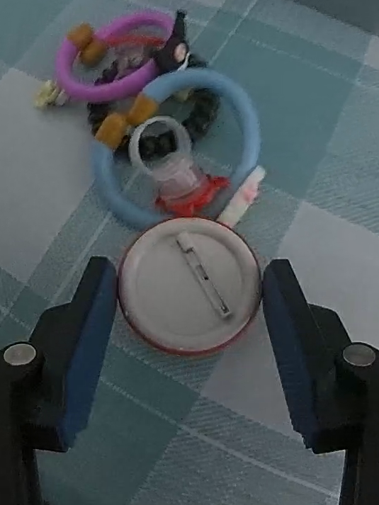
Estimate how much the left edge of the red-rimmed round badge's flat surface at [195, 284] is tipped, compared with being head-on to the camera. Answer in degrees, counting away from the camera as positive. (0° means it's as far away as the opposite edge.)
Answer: 0
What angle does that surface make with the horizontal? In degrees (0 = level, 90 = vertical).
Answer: 6°
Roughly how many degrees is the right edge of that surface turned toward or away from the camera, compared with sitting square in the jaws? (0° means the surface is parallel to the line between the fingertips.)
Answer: toward by 1°
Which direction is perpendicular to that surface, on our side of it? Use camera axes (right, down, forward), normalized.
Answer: x=-0.01, y=-0.17, z=-0.99
